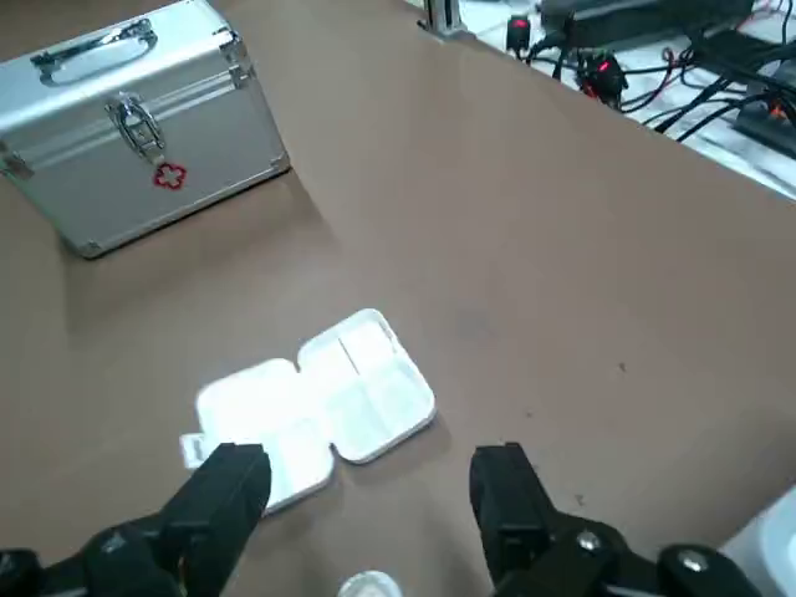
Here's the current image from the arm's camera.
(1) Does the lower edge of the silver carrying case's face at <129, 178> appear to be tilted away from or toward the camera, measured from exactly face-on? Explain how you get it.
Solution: Normal (right, down, forward): [0.47, 0.63, -0.61]
Result: away
